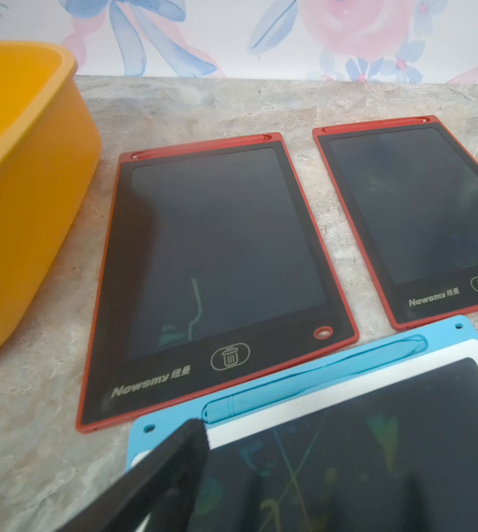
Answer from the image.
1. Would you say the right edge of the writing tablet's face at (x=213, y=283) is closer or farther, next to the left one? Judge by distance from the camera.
Closer.
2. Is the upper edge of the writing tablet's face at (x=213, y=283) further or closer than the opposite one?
Further.
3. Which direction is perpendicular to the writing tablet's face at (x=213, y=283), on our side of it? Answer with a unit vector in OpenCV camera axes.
x=-0.22, y=-0.62, z=-0.75
